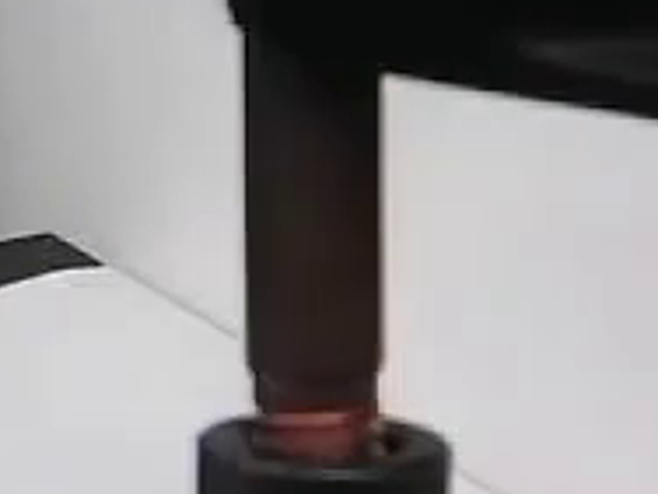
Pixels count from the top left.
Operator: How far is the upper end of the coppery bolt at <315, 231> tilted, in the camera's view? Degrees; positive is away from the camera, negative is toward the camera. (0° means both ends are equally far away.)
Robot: -20
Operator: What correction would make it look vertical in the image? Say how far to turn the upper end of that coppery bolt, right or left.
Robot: turn it 1° left
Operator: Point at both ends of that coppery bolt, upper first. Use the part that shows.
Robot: <317, 28> and <313, 433>
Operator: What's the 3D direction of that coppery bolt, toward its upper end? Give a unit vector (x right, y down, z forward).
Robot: [0.01, -0.94, -0.34]
